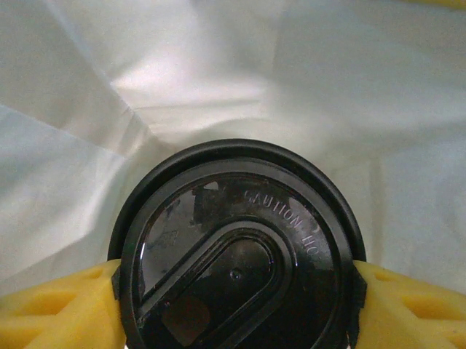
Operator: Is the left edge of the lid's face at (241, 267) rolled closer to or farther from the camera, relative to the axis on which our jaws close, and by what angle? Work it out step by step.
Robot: Normal (right, down, forward): (0.06, -0.09, -0.99)
Line between the fingertips: (1.00, 0.00, -0.02)
Result: 5° closer
